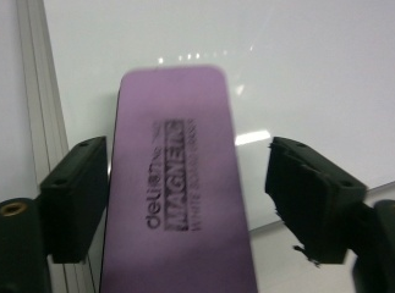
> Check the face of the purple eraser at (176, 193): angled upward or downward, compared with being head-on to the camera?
up
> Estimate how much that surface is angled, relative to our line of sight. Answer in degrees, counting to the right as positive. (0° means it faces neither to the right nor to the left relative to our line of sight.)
2
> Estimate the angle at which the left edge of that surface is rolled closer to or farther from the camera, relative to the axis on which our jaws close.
farther by 1°
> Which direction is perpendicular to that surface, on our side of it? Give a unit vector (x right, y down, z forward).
(0.10, -0.48, -0.87)
